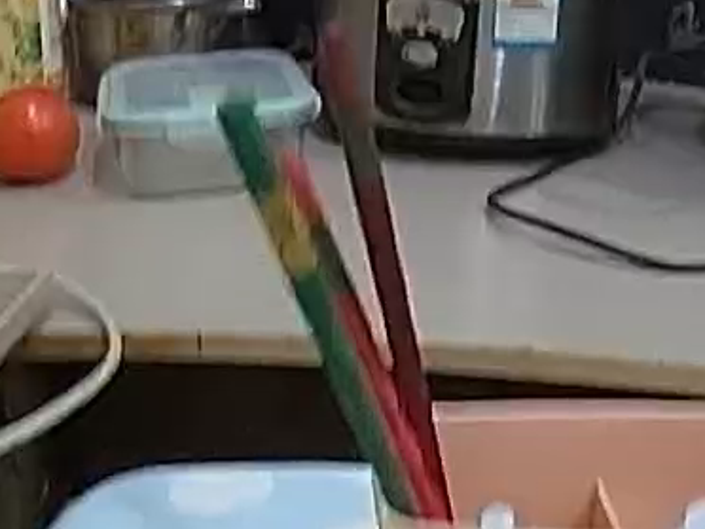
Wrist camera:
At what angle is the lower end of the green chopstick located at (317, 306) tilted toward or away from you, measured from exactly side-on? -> Away by 22 degrees.
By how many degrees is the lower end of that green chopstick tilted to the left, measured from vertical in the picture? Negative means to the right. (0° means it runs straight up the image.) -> -22
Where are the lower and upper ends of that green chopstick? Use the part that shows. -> (403, 518) and (231, 96)
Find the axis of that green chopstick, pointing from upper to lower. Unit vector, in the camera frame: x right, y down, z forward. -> x=0.33, y=0.88, z=0.34
